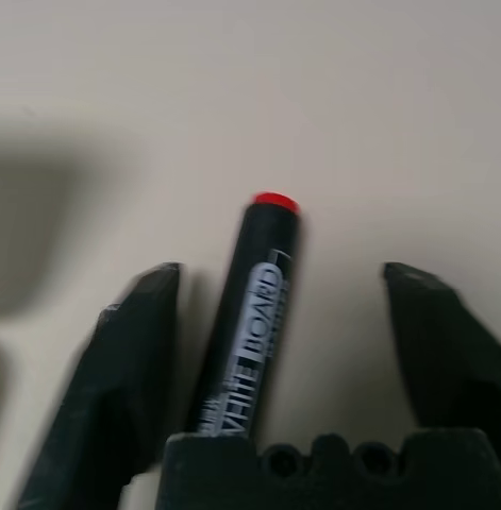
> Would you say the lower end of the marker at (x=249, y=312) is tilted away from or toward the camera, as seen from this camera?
Toward
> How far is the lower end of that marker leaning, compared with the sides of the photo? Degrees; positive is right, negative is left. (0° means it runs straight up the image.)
-13
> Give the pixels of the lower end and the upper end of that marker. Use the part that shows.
(x=220, y=439) and (x=276, y=193)
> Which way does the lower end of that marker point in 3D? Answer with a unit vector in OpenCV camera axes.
(-0.22, 0.90, -0.39)
